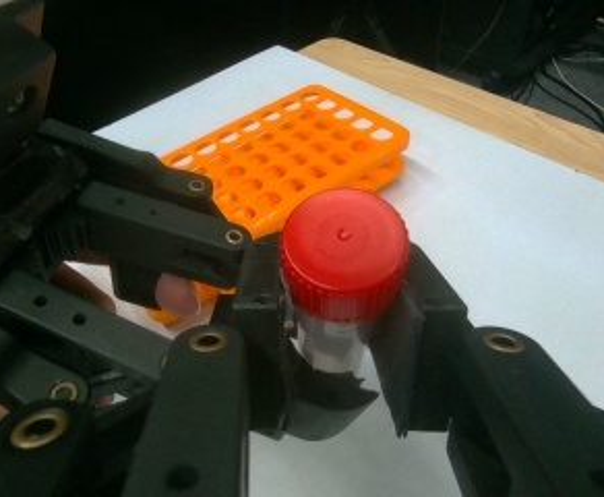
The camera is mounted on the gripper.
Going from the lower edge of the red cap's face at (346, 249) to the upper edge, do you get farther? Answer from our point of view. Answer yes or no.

Yes.

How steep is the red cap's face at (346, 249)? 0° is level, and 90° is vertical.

10°.

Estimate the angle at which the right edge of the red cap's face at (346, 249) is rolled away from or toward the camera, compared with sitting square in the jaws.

Toward by 3°.

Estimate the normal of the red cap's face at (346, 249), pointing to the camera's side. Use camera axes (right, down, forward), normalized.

(-0.01, -0.54, -0.84)

